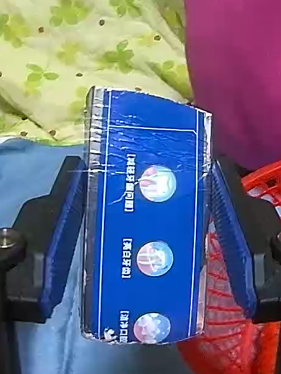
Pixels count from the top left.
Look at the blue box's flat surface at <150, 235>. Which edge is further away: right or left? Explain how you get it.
Normal (right, down, forward): (0.20, -0.05, -0.98)
Result: the right edge
